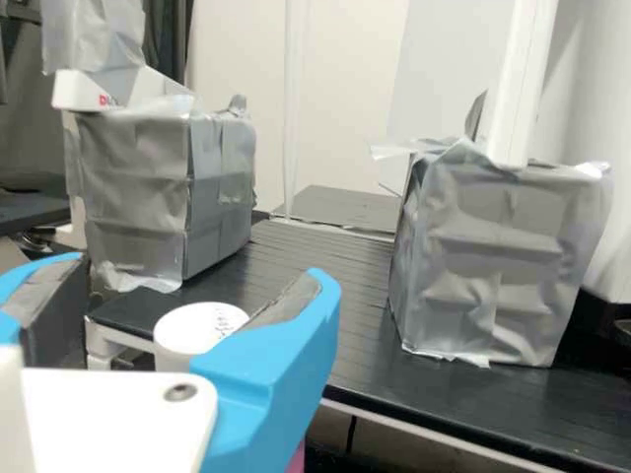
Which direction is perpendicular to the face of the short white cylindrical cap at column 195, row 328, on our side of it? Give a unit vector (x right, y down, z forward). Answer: x=0.08, y=-0.92, z=-0.38
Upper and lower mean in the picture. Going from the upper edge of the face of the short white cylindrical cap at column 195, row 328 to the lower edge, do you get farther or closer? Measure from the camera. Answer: Closer.
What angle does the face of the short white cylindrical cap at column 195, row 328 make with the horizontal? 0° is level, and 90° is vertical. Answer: 83 deg.
